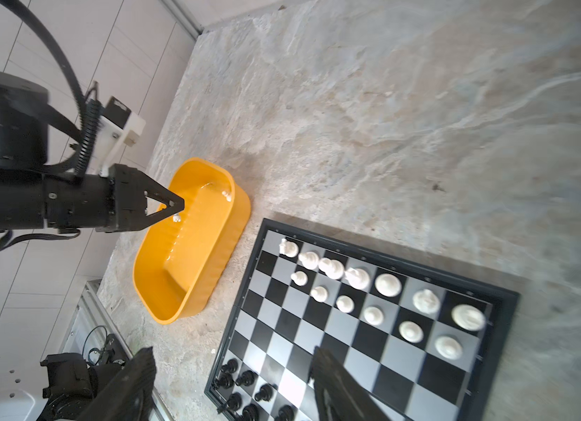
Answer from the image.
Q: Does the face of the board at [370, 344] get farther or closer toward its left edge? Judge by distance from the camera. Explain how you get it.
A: Normal (right, down, forward): (-0.40, -0.29, -0.87)
Result: farther
